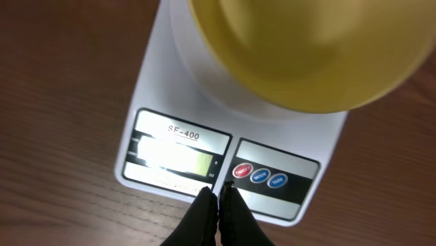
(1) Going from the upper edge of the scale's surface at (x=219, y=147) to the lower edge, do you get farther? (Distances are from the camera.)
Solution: Yes.
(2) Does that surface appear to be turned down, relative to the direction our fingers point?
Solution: No.
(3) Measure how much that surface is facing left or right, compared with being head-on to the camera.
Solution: 5 degrees right.
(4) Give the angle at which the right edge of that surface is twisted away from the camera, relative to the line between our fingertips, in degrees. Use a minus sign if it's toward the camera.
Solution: 5
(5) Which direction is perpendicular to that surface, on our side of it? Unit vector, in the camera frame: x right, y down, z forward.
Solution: [0.07, 0.22, -0.97]
